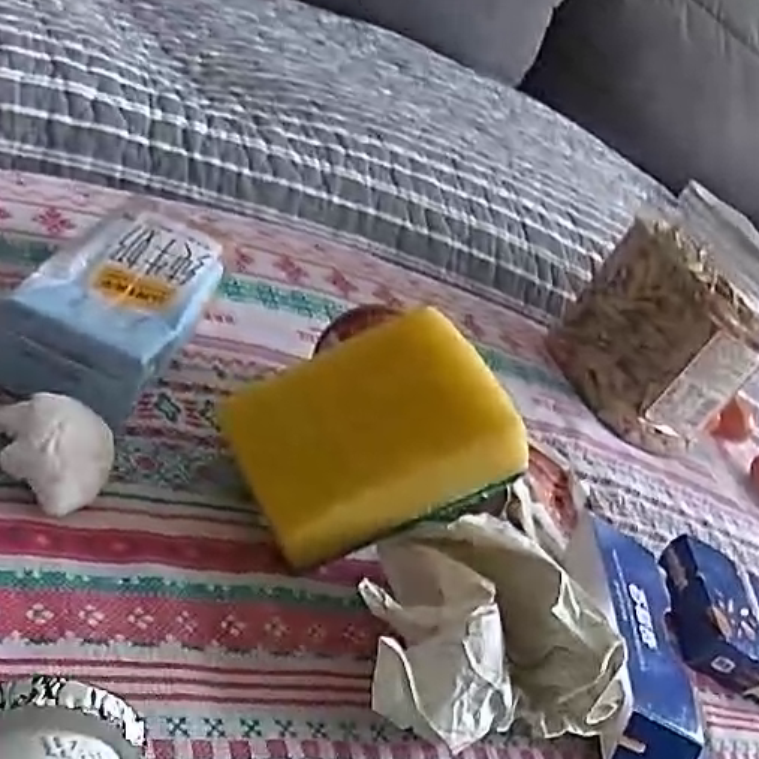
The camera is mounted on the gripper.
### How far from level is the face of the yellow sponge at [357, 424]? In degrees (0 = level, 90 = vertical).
48°.

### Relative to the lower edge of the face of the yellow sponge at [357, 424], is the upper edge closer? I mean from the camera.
Nope.

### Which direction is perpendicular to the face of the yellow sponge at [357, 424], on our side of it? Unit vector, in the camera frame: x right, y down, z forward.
[-0.16, -0.49, -0.85]

